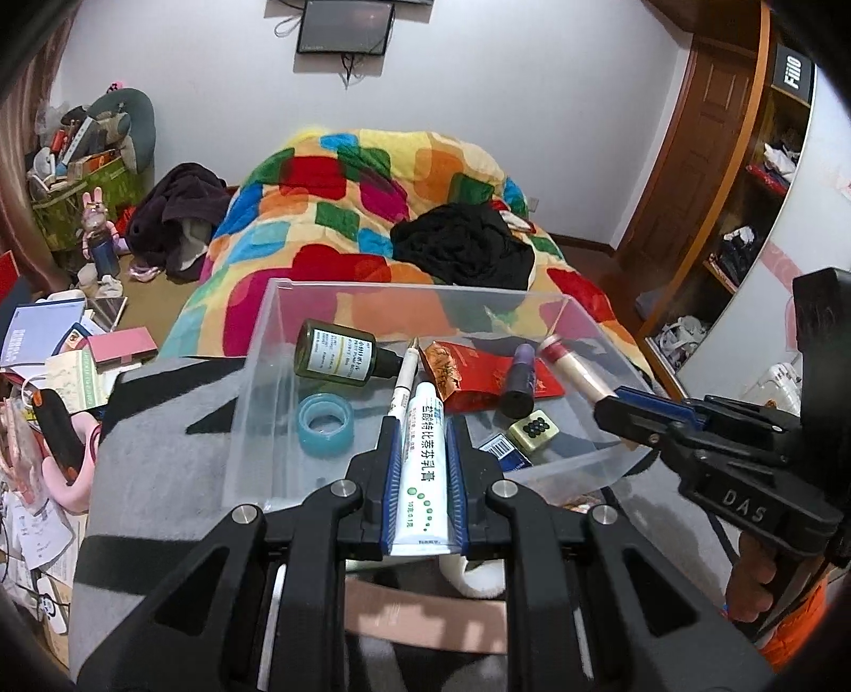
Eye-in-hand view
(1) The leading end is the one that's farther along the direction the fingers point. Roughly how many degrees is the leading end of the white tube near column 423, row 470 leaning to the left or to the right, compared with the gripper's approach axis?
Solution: right by 2 degrees
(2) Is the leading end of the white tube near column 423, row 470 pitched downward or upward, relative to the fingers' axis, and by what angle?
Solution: up by 12 degrees
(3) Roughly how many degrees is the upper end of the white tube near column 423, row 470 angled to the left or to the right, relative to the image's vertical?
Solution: right by 2 degrees
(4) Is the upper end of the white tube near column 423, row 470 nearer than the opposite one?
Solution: nope
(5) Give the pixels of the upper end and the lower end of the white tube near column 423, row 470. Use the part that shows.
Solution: column 426, row 382 and column 420, row 557
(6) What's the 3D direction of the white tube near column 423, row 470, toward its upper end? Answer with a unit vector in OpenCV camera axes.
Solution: x=0.02, y=-0.47, z=0.88
